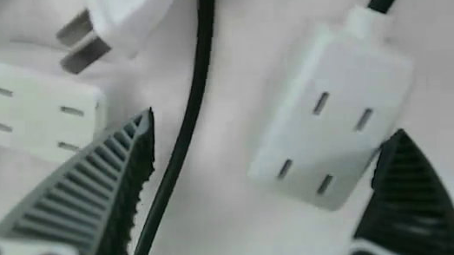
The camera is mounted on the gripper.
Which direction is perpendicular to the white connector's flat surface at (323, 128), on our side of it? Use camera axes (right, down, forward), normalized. x=-0.03, y=0.45, z=-0.89
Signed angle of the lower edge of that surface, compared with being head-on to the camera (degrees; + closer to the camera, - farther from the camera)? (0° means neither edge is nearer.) -27
